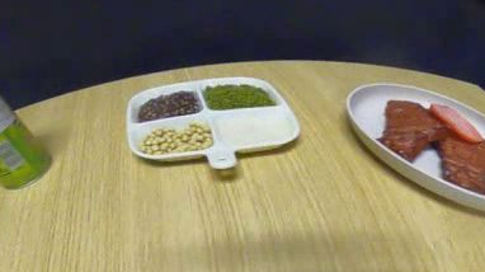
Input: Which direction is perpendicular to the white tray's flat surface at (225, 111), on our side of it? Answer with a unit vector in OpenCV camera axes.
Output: x=-0.12, y=-0.82, z=-0.56
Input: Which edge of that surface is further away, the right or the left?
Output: The left edge
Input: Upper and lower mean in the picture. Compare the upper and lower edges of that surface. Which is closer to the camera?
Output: The lower edge
